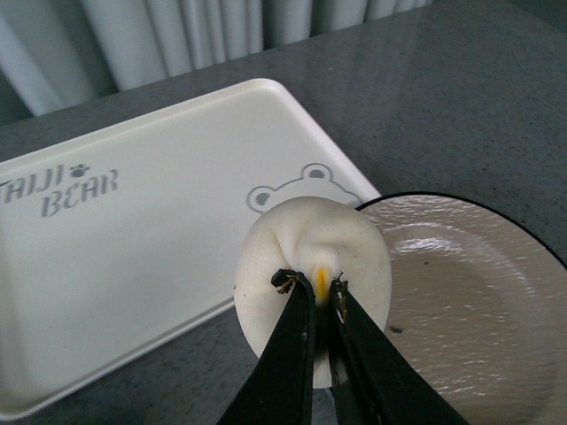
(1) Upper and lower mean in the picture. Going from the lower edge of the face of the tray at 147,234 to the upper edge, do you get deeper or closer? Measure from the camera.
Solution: Deeper.
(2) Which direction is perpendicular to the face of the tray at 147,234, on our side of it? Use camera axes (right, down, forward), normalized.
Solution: x=0.02, y=-0.59, z=-0.81
